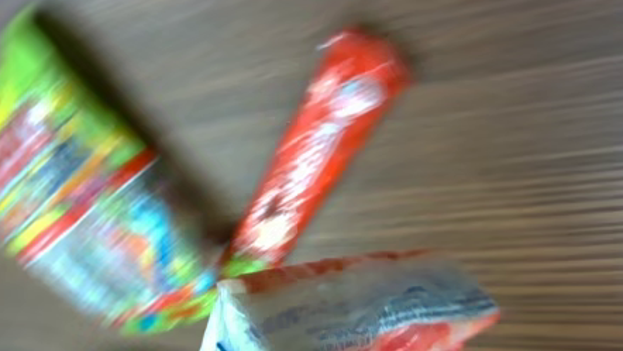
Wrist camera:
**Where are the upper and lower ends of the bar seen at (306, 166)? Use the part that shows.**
(382, 37) and (238, 282)

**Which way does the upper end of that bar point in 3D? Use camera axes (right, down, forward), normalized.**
(0.42, -0.70, -0.57)

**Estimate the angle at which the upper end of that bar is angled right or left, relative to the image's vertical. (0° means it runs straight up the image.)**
Right by 30°

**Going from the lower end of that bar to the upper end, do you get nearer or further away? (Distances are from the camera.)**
Nearer

